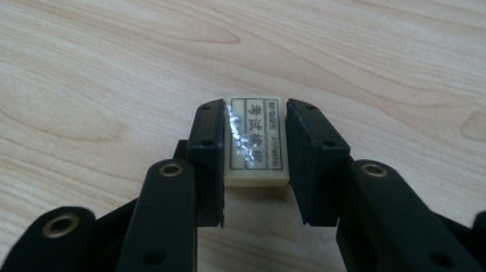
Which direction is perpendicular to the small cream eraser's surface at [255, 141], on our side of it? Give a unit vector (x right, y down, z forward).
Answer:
[0.10, -0.39, -0.92]
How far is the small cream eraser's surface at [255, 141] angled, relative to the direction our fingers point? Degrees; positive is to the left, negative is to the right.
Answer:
-3
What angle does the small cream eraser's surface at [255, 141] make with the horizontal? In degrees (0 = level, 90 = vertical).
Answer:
3°.
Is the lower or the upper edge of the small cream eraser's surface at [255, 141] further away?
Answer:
Upper.
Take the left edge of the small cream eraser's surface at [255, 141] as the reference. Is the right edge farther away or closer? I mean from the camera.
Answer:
Farther away.
